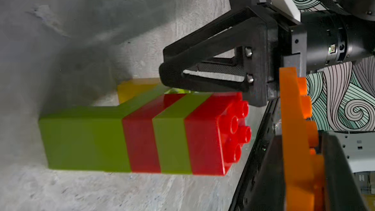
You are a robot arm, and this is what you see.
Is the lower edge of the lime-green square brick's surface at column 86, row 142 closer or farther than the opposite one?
farther
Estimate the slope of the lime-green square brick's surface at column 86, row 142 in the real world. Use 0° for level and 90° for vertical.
90 degrees
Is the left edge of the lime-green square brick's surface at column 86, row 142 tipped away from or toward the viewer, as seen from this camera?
away
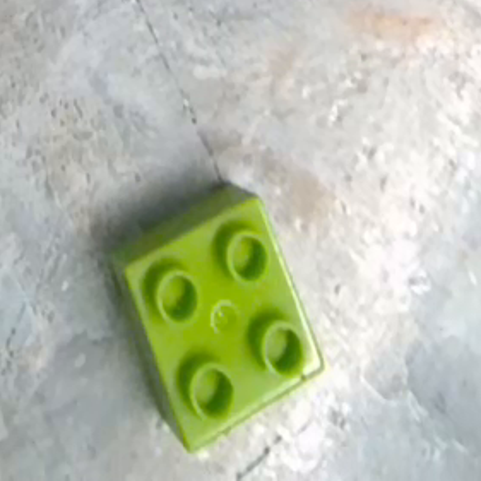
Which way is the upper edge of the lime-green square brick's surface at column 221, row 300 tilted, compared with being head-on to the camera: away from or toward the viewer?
toward
